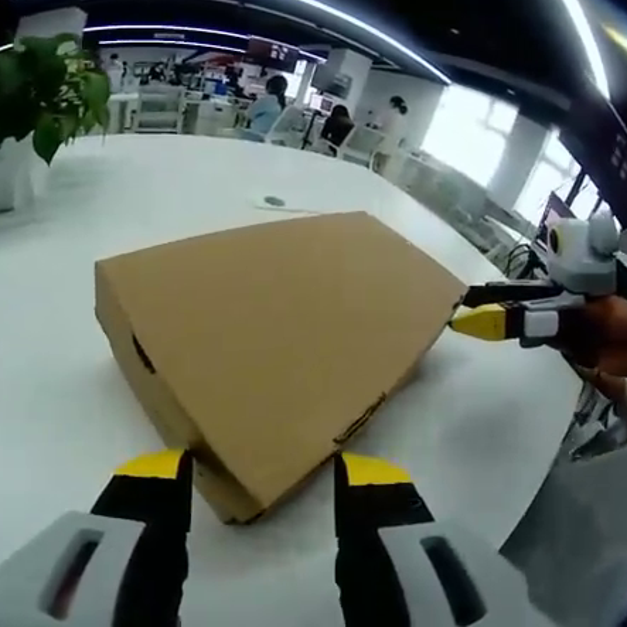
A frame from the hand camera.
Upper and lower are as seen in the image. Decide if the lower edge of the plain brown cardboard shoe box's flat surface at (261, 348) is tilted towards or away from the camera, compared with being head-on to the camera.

Towards

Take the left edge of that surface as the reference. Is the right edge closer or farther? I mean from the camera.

Farther

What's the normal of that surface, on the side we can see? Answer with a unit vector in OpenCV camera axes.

[0.36, -0.67, -0.64]

